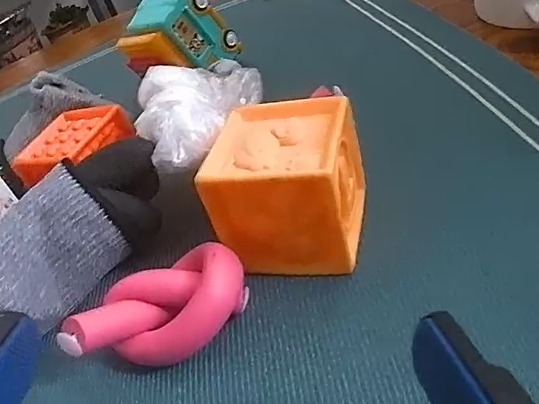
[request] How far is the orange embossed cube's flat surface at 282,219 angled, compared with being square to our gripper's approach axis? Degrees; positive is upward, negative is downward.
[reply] -25
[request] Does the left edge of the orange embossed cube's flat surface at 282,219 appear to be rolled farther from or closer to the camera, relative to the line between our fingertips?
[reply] Farther from the camera
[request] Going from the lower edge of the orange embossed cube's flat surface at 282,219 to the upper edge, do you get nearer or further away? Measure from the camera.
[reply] Nearer
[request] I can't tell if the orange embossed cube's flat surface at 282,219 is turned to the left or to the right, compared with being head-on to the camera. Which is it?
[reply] To the left
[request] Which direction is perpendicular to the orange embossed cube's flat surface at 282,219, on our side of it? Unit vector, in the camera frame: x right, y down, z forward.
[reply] (-0.24, 0.63, -0.74)
